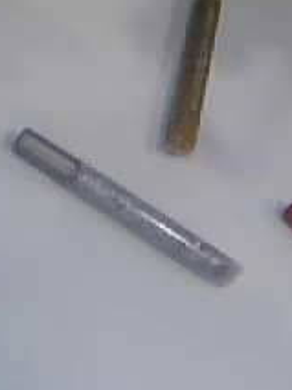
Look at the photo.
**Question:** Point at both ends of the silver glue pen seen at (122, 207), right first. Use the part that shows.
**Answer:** (232, 280) and (18, 137)

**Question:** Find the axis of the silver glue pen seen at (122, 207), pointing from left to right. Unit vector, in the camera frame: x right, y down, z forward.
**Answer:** (0.78, 0.56, 0.28)

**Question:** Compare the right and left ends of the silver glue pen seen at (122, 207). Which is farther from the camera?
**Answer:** the right end

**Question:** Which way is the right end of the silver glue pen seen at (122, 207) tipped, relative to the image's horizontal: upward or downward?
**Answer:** downward

